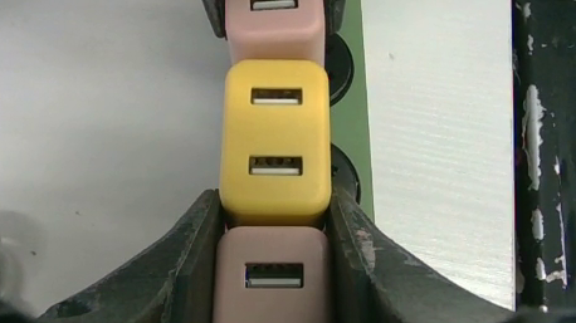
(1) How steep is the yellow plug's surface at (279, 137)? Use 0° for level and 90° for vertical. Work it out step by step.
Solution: Normal (right, down, forward): [0.00, -0.35, -0.94]
Up: [0.00, -0.41, -0.91]
Result: 4°.
